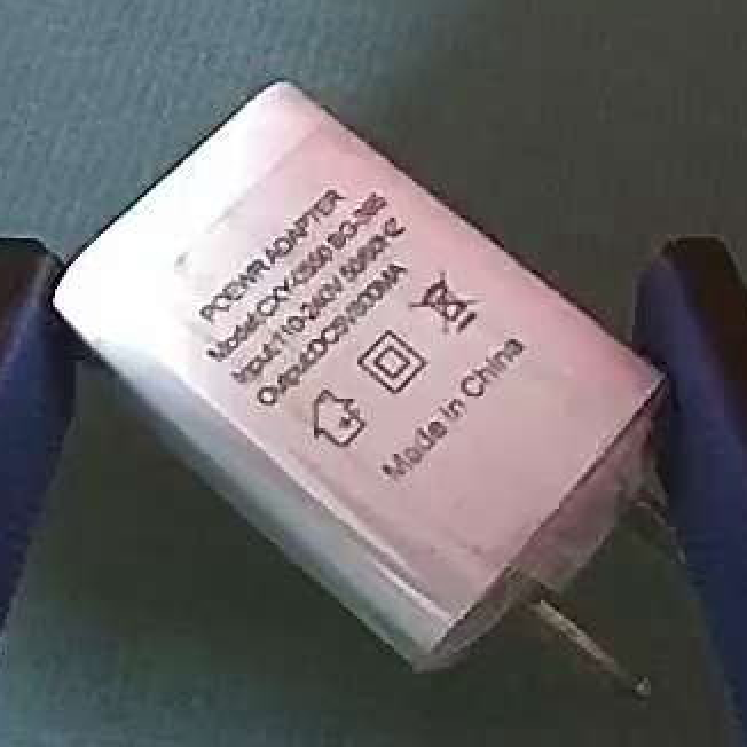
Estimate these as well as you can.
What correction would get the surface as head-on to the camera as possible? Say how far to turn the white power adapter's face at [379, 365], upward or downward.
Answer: turn it downward by 14°
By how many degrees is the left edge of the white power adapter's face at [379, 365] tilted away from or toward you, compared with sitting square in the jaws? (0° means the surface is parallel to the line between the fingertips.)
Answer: 0°
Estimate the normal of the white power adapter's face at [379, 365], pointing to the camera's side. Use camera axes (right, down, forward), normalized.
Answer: x=0.03, y=-0.23, z=-0.97
